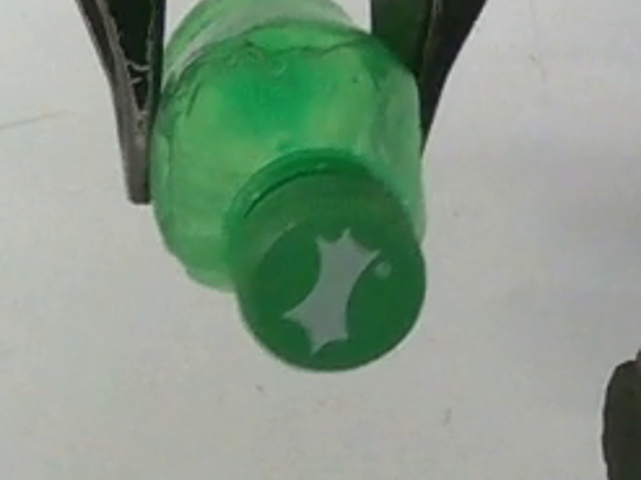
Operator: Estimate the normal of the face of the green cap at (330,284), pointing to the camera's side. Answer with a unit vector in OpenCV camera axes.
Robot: x=0.10, y=0.35, z=-0.93
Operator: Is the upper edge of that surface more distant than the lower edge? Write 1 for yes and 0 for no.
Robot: 0
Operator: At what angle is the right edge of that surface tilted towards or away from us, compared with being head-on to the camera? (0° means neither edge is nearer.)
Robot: away by 7°
